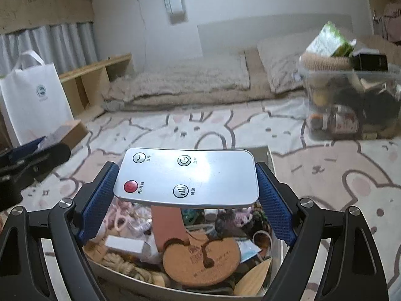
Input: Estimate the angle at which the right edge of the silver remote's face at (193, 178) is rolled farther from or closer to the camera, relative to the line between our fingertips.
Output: Closer to the camera by 7 degrees.
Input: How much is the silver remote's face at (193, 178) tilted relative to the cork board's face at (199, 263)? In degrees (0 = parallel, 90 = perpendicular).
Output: 29 degrees.
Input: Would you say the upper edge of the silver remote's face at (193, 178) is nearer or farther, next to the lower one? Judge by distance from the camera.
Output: Farther.
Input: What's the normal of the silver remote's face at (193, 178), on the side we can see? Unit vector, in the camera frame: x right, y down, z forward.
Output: (-0.07, -0.62, -0.78)
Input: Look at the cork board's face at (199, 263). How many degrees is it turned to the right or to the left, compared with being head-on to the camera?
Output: To the left by 10 degrees.
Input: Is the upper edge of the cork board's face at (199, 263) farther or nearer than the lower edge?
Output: Farther.
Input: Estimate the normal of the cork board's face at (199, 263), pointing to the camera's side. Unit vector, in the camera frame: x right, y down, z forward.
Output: (-0.17, -0.91, -0.39)
